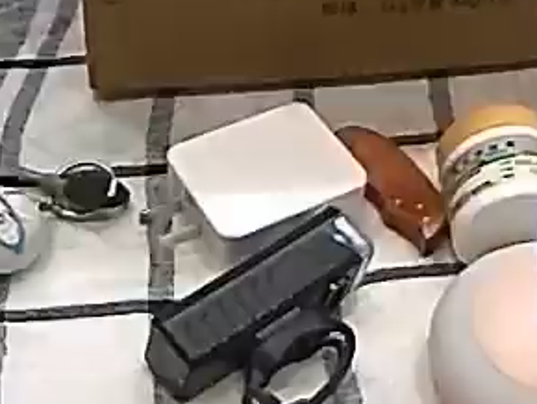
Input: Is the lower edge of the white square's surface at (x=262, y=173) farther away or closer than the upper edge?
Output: closer
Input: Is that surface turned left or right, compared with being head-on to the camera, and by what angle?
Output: 4° right
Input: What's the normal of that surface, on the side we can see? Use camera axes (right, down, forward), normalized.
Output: [0.06, -0.66, -0.75]
